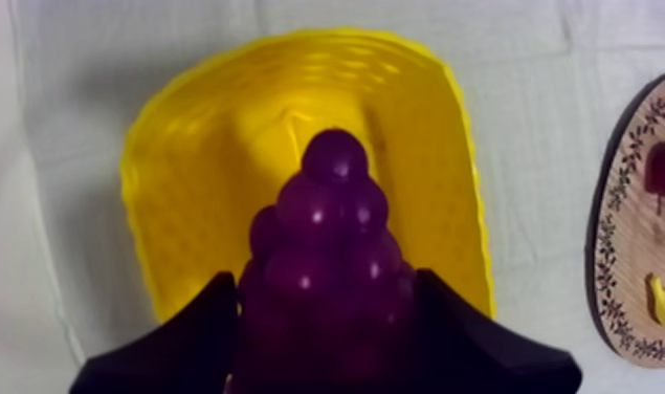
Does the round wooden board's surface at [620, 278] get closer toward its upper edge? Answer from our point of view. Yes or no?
Yes
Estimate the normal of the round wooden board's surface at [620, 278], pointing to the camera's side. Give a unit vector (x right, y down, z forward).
[0.05, 0.08, -1.00]
